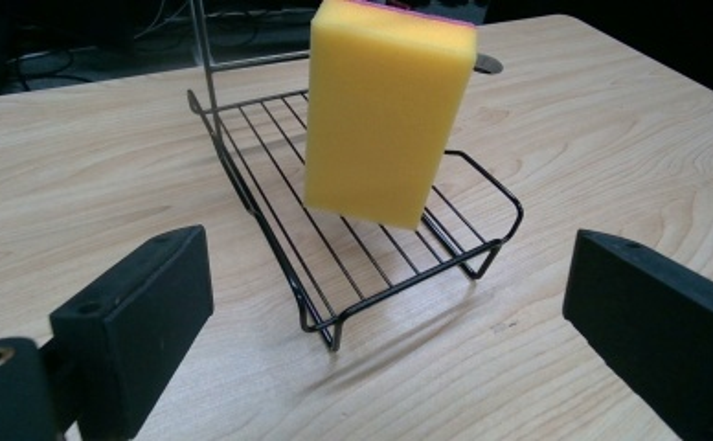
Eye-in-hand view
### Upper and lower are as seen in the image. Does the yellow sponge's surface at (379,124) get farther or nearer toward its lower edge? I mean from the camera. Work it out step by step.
Normal (right, down, forward): [-0.15, 0.70, -0.70]
Result: farther

